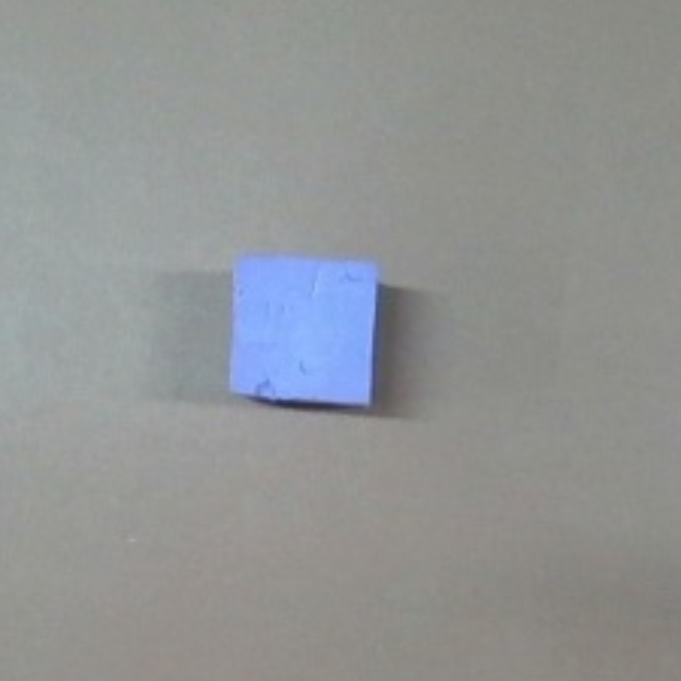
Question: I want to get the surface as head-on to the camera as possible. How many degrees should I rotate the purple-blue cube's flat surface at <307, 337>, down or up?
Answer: Turn it down by 5 degrees

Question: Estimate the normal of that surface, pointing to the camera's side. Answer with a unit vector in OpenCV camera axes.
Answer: [0.02, -0.09, -1.00]

